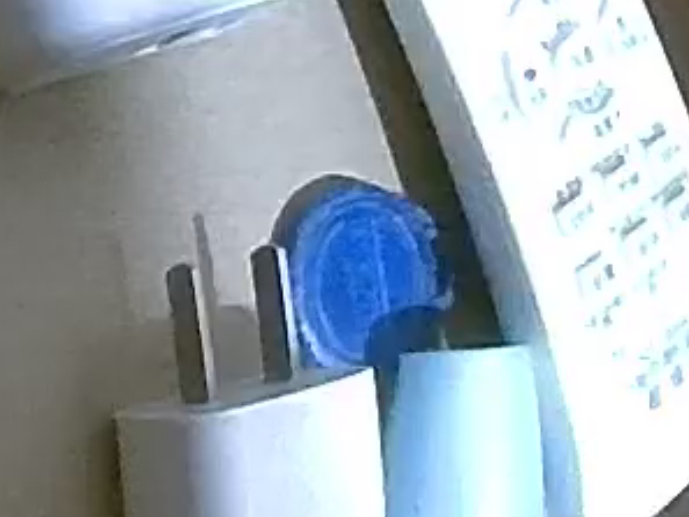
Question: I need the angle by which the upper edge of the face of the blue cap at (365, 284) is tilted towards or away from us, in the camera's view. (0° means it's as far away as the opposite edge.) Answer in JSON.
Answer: {"direction": "away", "degrees": 11}

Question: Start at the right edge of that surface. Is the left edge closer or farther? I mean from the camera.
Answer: Closer

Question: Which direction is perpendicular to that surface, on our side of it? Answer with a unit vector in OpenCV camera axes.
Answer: x=0.56, y=-0.17, z=-0.81

